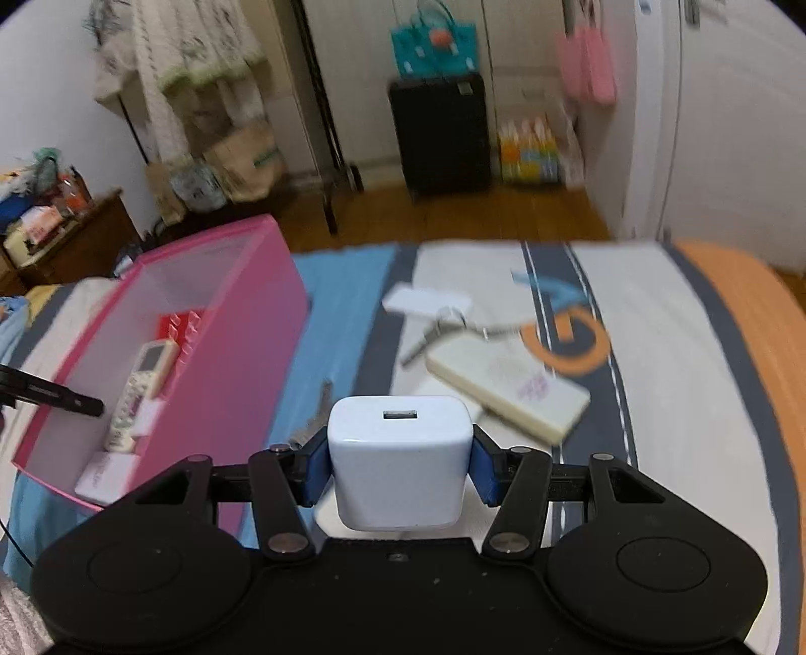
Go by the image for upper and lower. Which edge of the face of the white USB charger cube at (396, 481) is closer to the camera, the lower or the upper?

Upper.

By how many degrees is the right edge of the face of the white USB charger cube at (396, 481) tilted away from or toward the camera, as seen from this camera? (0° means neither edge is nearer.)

0°.

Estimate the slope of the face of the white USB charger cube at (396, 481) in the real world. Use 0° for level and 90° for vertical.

65°.

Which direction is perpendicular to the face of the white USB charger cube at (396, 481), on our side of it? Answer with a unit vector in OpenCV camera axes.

(0.02, 0.28, -0.96)

